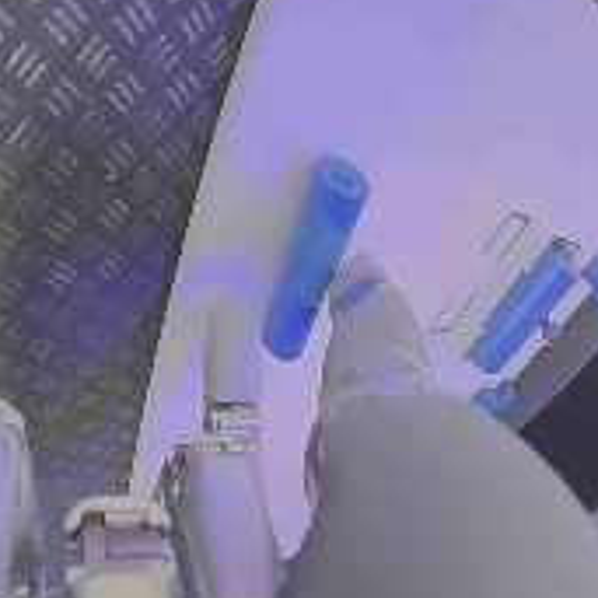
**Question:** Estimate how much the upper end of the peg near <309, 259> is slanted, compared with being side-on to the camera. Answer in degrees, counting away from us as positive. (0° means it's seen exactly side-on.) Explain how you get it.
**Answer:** Ends: upper <348, 163>; lower <272, 355>
Axis, lower to upper (right, down, forward): x=0.35, y=-0.71, z=-0.60
Result: -34

